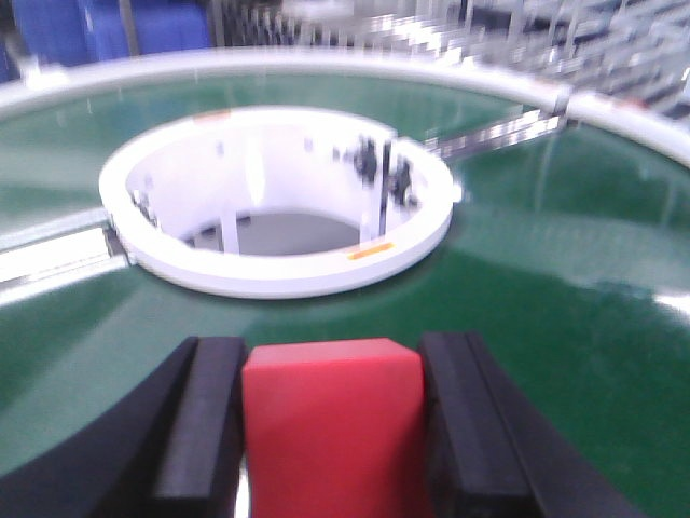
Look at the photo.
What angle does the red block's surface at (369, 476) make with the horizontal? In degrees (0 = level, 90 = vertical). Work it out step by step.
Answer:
Normal (right, down, forward): x=0.09, y=0.17, z=-0.98
Up: x=0.00, y=-0.82, z=-0.57
Result: 65 deg
